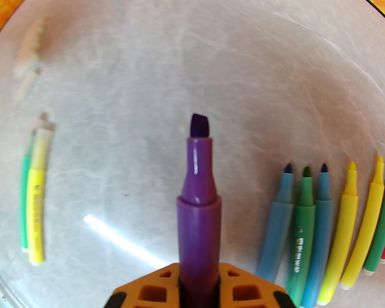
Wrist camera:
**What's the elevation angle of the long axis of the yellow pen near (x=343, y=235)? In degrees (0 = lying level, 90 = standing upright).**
3°

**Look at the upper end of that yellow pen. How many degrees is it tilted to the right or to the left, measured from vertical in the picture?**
12° right

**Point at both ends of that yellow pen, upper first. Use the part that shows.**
(x=351, y=161) and (x=321, y=305)

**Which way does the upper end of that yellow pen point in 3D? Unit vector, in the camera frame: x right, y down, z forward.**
x=0.13, y=-0.98, z=0.14

